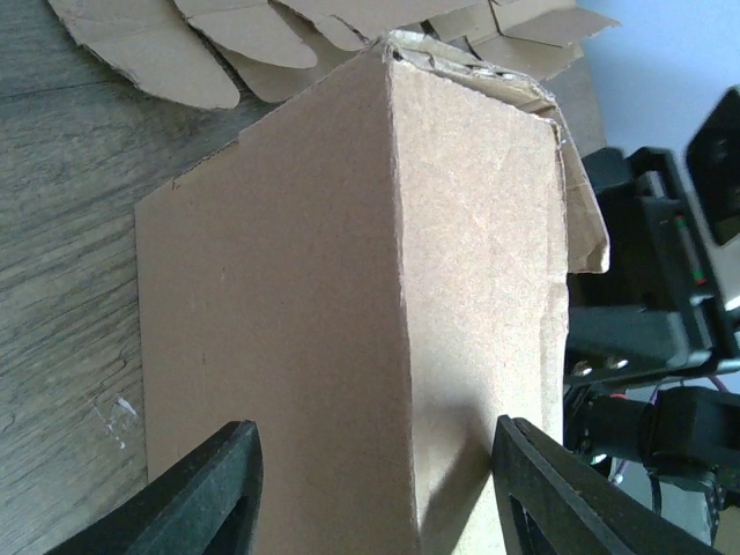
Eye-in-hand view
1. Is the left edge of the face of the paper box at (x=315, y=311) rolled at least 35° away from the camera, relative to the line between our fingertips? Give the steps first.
Normal (right, down, forward): [-0.75, 0.02, -0.66]
Line between the fingertips: [1.00, -0.01, -0.02]
Result: Yes.
